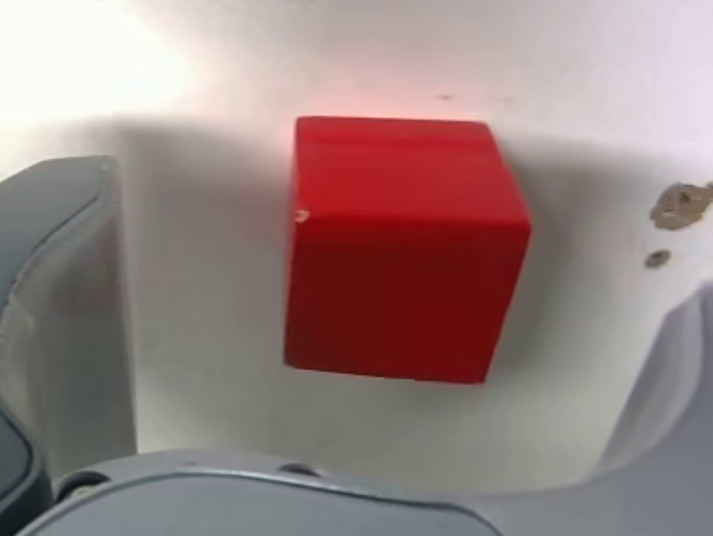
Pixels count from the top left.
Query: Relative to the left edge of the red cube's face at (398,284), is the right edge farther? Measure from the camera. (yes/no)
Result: Yes.
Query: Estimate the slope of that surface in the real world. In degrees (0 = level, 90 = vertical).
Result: 4 degrees.
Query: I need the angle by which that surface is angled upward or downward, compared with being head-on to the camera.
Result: Down by 37 degrees.
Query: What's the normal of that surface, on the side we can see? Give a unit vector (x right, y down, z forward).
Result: x=0.11, y=0.57, z=-0.81
